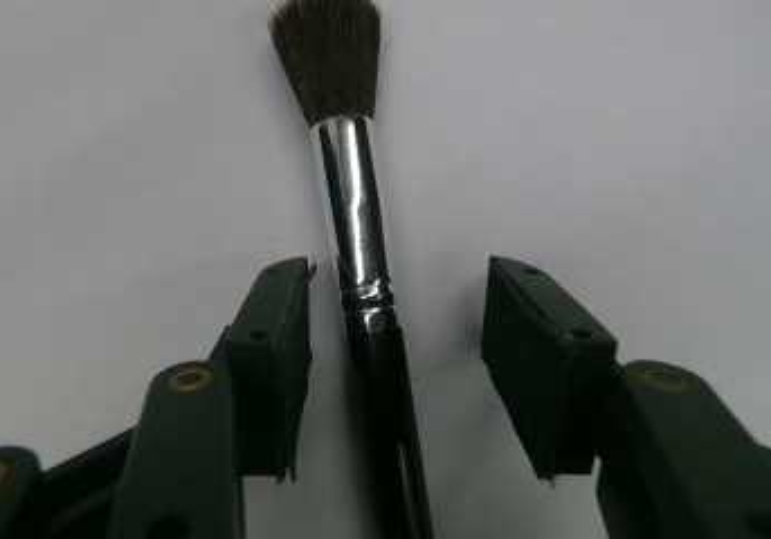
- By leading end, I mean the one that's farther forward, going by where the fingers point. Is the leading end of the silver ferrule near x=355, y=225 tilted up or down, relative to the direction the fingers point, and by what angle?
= 66° up
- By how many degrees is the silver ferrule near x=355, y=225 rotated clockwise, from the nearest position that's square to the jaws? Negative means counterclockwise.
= -10
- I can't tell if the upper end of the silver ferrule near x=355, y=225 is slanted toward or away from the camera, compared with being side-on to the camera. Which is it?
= away from the camera
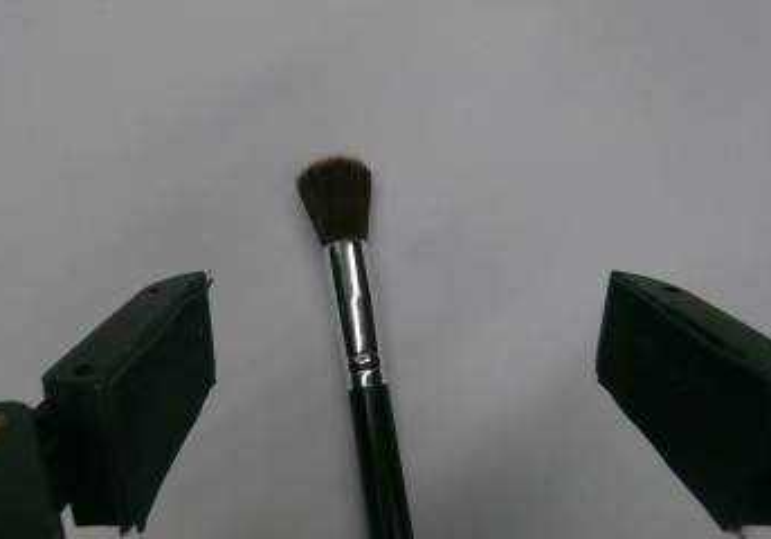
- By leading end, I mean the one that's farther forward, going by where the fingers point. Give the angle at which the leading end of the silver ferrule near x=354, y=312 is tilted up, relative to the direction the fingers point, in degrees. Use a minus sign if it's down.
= 54
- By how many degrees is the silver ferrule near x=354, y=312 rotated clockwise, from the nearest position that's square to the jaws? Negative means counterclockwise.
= -11
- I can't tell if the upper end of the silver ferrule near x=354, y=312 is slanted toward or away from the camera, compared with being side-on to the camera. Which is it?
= away from the camera
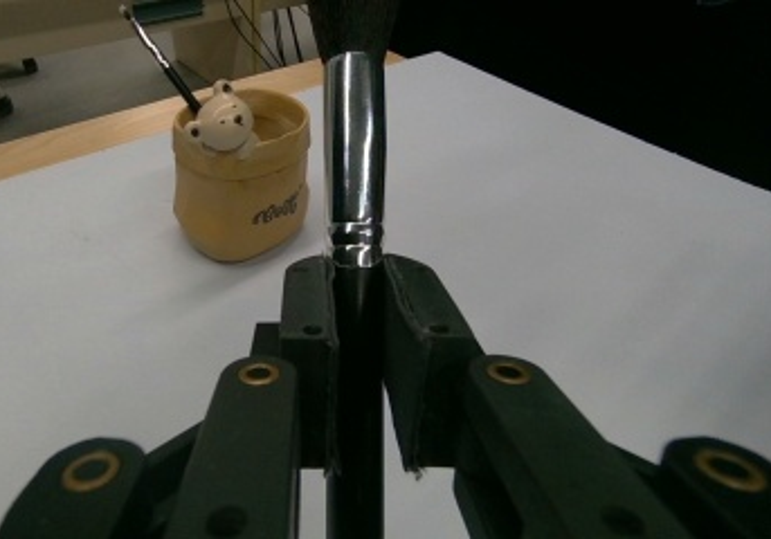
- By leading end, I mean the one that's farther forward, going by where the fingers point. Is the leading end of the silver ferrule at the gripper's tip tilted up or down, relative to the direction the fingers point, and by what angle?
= 71° up
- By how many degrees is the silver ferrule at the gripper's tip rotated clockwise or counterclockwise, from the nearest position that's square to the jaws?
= 0°
